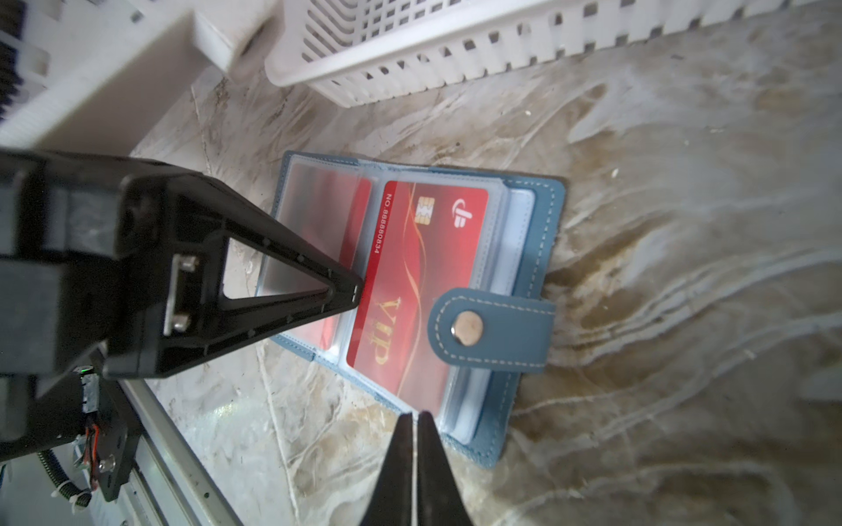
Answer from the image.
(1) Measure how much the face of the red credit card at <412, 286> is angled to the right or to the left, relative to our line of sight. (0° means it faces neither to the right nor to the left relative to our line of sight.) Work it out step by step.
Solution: Normal (right, down, forward): (-0.49, -0.08, -0.87)
Result: left by 31 degrees
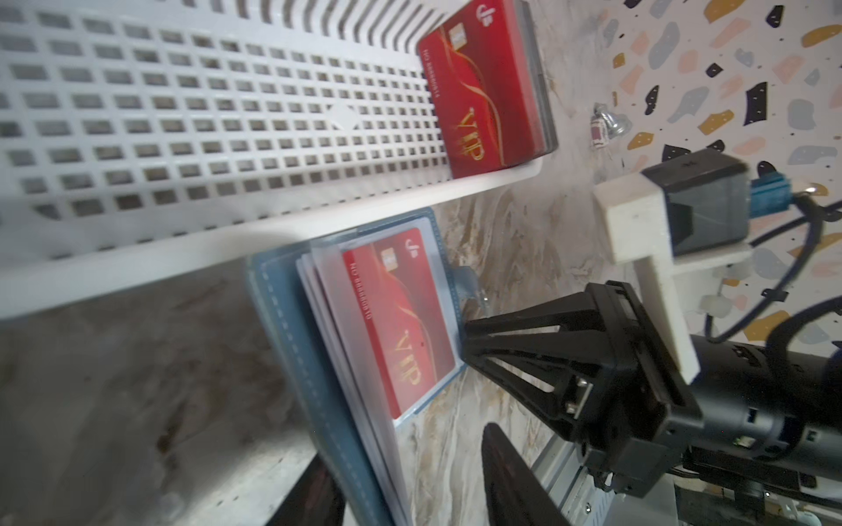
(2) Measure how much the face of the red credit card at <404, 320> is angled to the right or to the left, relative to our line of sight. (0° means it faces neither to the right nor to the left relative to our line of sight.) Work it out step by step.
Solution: Normal (right, down, forward): (0.70, -0.10, -0.70)
Result: right by 42 degrees
